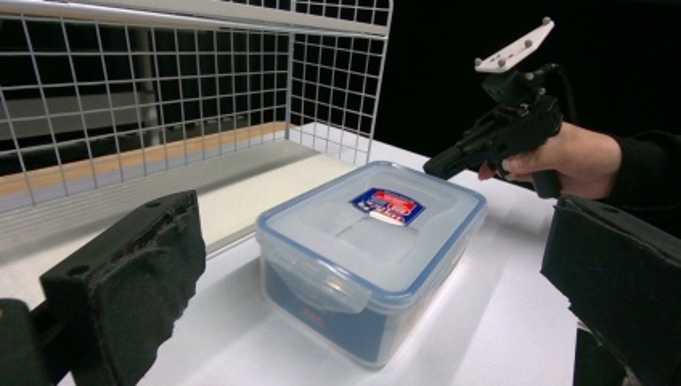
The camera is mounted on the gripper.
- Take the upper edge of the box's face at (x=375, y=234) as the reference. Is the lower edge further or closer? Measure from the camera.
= closer
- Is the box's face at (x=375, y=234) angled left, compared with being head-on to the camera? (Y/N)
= N
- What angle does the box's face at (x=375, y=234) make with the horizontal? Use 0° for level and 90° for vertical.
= 0 deg
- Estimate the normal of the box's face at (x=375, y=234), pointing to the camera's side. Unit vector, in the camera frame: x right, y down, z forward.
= [0.12, -0.88, -0.45]
